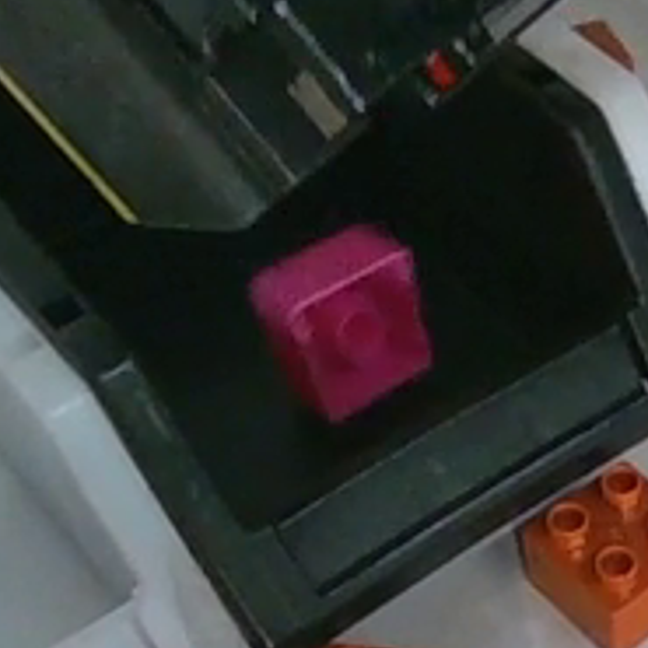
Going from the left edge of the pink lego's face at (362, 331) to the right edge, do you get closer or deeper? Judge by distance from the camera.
deeper
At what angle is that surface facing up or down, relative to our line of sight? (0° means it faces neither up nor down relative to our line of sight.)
27° down
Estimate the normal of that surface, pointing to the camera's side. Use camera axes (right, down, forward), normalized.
(0.32, 0.42, -0.85)
